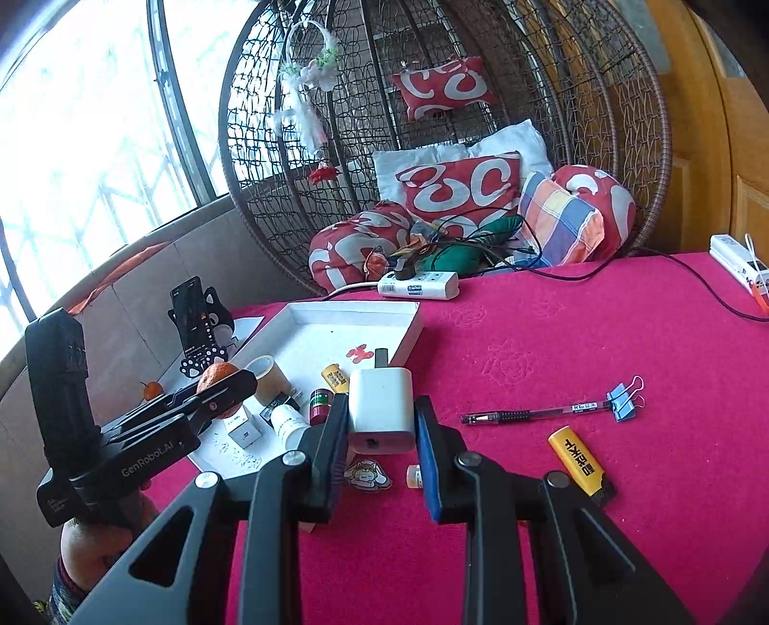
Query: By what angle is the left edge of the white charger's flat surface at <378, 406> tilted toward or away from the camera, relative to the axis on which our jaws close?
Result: 10° away from the camera
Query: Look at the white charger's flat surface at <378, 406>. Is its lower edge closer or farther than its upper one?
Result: closer
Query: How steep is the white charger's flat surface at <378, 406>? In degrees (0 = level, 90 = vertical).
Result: 13°
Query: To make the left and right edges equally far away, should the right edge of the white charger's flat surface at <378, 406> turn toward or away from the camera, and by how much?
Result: turn it 12° away from the camera
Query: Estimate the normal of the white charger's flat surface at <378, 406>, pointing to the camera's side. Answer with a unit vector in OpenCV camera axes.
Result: (-0.16, -0.72, -0.68)
